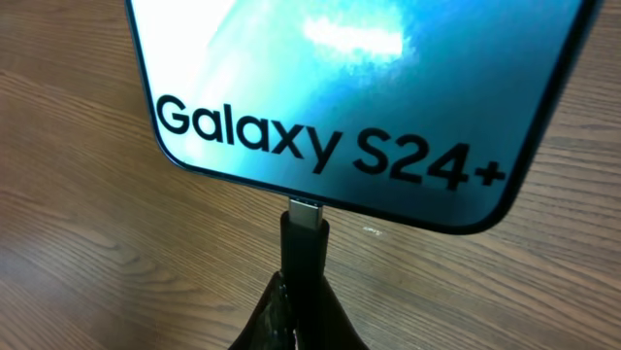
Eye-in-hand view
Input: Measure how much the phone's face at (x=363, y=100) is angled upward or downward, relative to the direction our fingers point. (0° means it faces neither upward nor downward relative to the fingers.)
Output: 2° downward
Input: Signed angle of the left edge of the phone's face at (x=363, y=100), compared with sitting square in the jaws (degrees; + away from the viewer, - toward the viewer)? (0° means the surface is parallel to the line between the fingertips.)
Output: 16
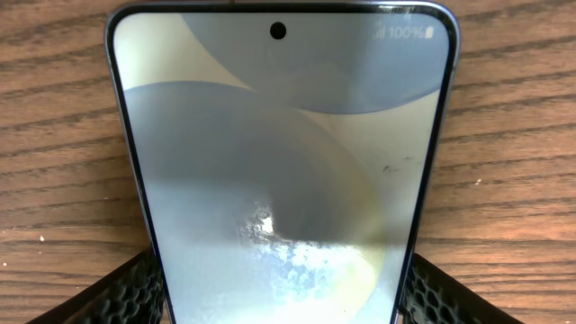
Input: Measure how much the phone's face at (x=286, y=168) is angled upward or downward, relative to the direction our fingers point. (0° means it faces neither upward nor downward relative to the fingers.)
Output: 4° upward
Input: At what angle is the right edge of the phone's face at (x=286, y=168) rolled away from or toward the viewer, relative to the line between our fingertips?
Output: 1° toward the viewer
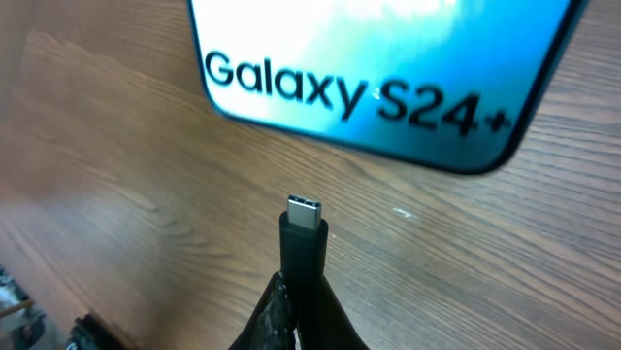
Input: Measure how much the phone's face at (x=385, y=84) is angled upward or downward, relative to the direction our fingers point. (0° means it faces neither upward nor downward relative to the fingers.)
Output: 7° downward
